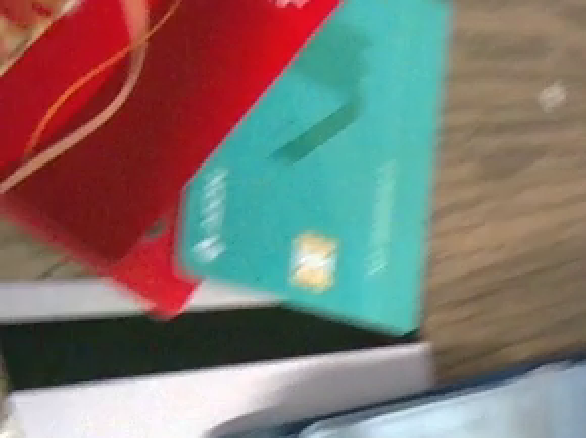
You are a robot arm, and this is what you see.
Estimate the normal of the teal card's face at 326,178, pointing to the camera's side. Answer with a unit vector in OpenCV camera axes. x=0.43, y=-0.19, z=-0.89
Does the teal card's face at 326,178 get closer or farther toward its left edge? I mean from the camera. Closer.
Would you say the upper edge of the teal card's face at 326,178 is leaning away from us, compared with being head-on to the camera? Yes.
